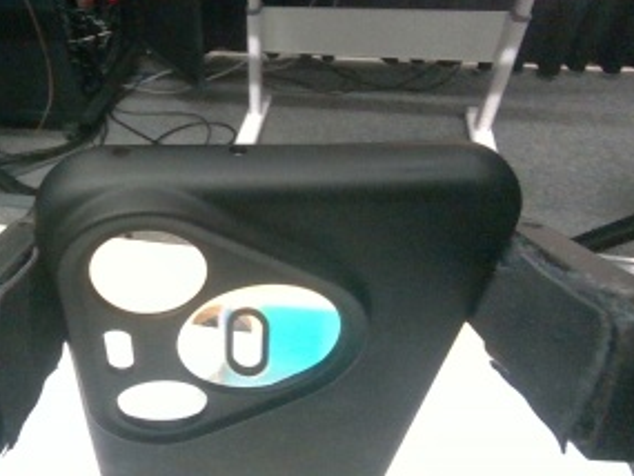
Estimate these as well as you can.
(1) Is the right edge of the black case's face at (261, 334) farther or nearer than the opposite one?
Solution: Farther.
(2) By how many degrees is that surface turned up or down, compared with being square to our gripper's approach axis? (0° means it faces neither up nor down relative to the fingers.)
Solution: Down by 10 deg.
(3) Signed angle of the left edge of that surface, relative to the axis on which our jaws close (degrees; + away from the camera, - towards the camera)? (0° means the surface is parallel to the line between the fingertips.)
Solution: -4
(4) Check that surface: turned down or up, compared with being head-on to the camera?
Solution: Down.
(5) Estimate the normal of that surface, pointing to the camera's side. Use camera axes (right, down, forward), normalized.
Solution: (0.24, 0.50, -0.83)
